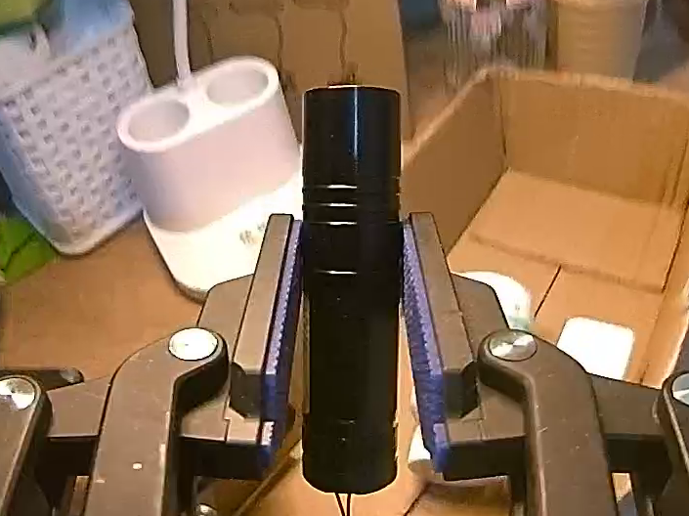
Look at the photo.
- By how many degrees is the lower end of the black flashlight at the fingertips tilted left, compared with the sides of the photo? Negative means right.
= 0
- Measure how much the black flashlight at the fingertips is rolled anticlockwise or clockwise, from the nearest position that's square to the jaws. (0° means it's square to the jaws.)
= 0°
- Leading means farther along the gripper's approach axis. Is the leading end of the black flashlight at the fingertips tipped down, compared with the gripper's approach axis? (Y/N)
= N
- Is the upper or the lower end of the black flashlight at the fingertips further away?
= lower
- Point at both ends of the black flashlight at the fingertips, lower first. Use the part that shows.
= <354, 496> and <355, 85>
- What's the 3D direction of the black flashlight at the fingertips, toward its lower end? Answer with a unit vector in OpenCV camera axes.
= x=0.00, y=1.00, z=0.08
